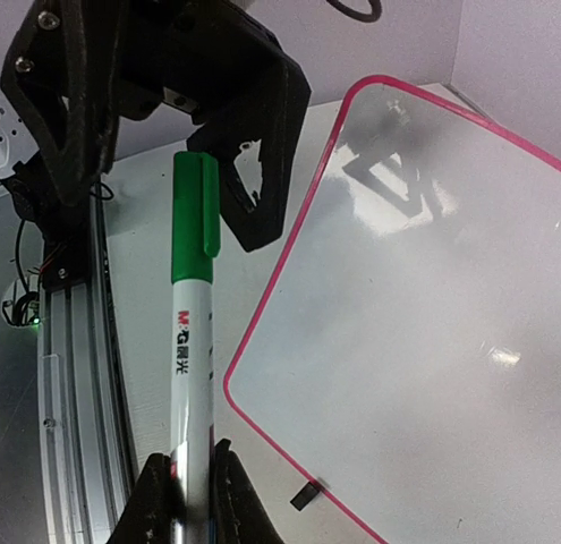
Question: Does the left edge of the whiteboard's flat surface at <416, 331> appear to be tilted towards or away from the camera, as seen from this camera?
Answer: Away from the camera.

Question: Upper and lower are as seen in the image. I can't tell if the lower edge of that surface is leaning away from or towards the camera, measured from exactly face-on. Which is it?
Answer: Away from the camera.

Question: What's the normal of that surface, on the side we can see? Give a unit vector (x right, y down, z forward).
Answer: (-0.55, 0.18, -0.82)

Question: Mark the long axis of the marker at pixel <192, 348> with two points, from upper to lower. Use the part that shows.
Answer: <195, 152> and <188, 543>

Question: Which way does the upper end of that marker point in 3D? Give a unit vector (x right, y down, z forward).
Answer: (-0.07, -0.93, 0.36)

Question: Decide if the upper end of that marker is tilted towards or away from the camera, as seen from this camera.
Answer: Away from the camera.

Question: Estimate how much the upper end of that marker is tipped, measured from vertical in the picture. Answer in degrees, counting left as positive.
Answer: -1

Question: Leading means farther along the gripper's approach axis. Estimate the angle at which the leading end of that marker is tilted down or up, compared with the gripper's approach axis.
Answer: 42 degrees up.

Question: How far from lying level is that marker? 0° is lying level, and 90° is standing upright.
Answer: 14 degrees.

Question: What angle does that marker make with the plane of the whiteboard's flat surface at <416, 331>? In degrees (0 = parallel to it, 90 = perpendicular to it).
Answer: 25 degrees.

